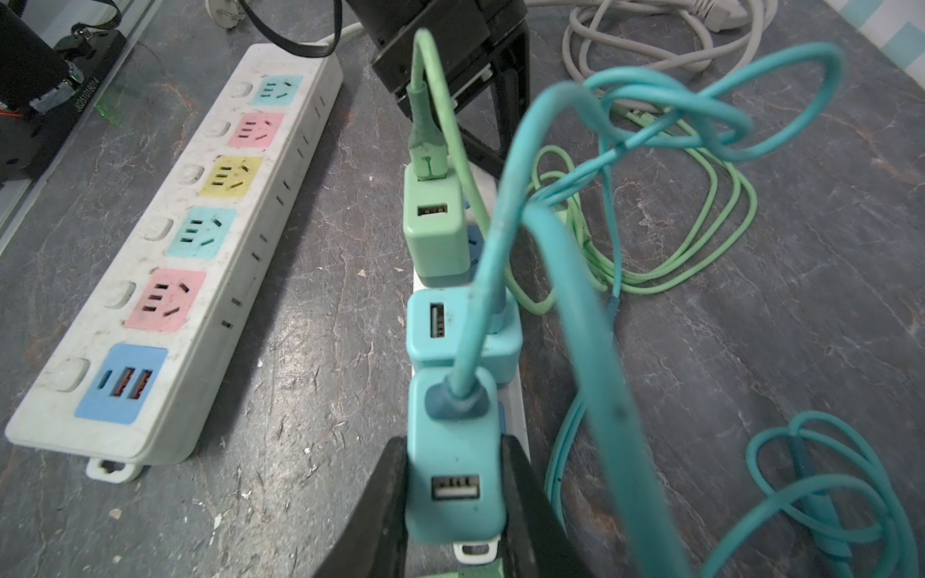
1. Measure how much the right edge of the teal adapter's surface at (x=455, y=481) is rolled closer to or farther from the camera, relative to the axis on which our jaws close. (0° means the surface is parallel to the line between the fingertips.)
Closer to the camera by 1 degree
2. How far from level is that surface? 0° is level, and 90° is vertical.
9 degrees
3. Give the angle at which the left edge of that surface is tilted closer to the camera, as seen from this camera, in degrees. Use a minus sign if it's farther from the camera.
-1
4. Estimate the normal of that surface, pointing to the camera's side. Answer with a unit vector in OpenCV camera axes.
[0.01, -0.29, -0.96]
